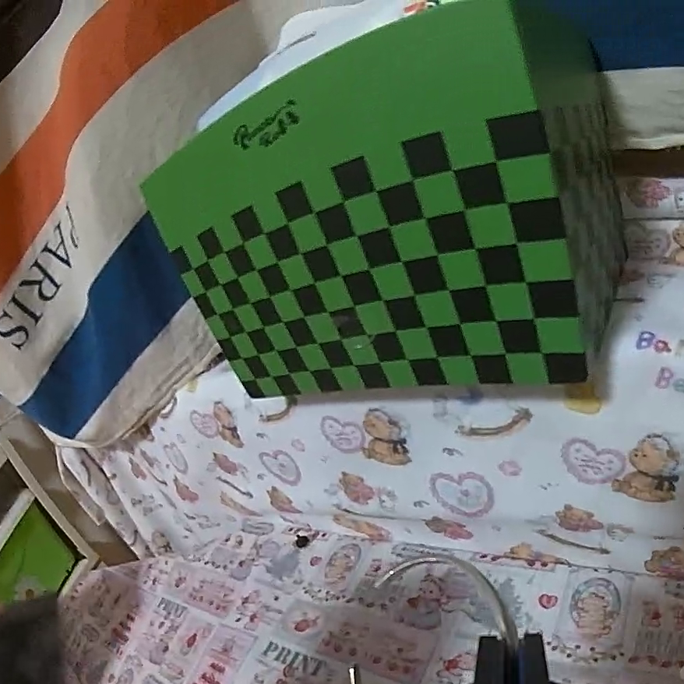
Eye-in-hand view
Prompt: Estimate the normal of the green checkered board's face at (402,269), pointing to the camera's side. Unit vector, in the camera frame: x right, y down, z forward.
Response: x=-0.51, y=0.53, z=-0.67

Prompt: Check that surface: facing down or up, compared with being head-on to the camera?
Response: Down.

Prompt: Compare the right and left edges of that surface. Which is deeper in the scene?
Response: Left.

